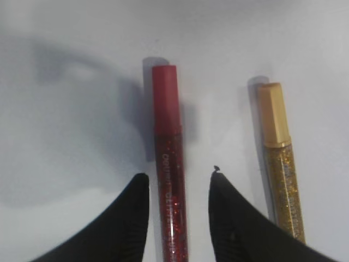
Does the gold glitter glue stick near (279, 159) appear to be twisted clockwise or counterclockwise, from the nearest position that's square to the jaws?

Counterclockwise.

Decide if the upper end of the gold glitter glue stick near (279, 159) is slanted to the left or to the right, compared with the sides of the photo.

To the left.

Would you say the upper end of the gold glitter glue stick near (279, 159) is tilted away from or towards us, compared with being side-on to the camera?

Towards us.

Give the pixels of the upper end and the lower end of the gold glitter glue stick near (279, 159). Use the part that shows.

(269, 83) and (291, 242)

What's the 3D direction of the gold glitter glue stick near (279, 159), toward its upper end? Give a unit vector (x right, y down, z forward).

[-0.23, -0.93, -0.29]

